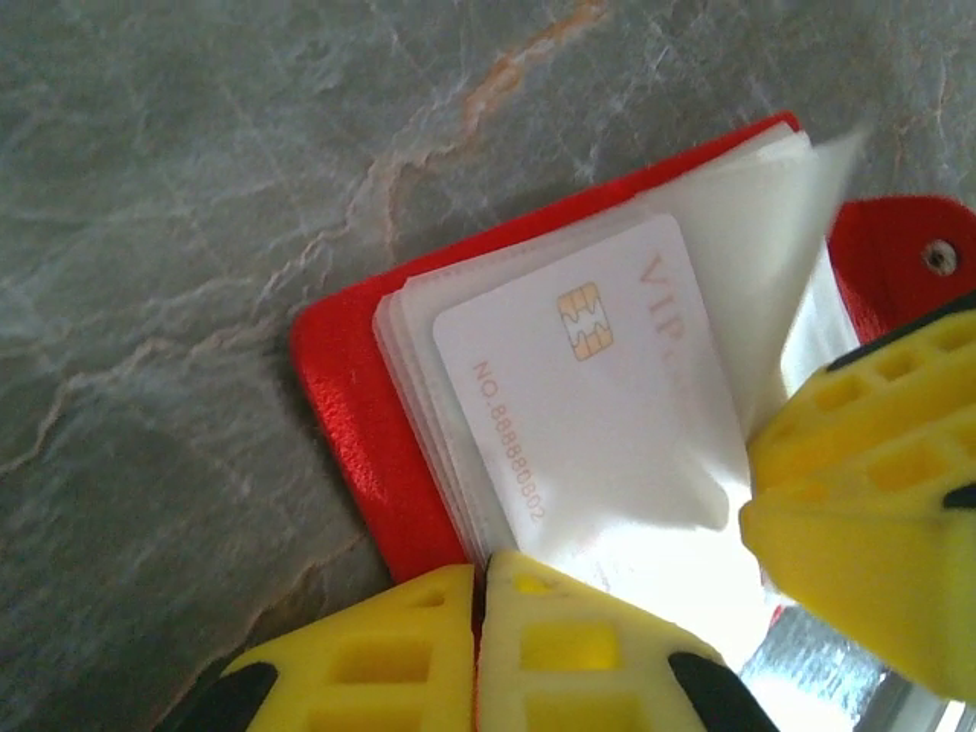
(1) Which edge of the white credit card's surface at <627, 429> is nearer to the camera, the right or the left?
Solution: the left edge
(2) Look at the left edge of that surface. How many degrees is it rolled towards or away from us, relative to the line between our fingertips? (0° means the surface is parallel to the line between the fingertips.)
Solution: 34 deg towards us
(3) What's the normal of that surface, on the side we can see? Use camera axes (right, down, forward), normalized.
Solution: [0.54, -0.07, -0.84]
